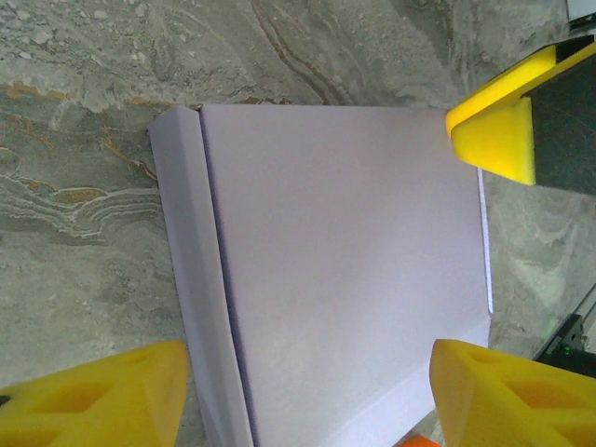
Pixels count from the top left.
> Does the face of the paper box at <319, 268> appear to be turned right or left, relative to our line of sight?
Right.
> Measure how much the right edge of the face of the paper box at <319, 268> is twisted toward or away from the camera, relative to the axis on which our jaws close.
38° away.
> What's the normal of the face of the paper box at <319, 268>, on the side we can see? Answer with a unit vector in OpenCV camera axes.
[0.59, -0.01, -0.81]
